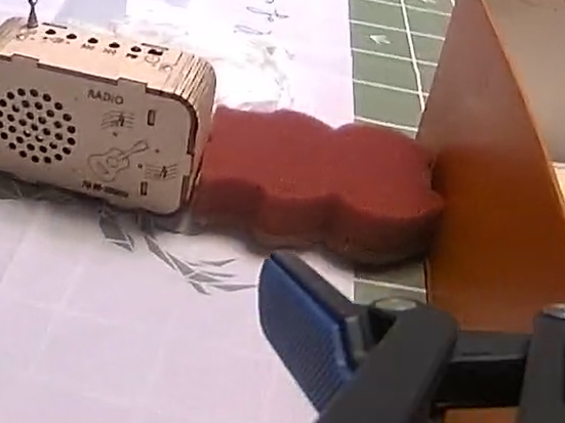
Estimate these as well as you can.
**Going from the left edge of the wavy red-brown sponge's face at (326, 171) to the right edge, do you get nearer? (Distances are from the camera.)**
no

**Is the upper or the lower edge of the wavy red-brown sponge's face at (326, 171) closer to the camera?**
lower

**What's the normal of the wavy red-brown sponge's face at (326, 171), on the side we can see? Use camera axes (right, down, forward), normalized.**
(0.20, -0.75, -0.63)

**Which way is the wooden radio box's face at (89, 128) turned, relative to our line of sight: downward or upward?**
down

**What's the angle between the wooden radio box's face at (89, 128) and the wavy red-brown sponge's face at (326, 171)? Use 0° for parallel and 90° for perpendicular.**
88 degrees

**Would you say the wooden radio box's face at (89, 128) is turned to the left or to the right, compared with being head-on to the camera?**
left

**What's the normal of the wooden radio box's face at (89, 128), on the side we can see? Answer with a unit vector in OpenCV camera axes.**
(-0.15, 0.59, -0.79)

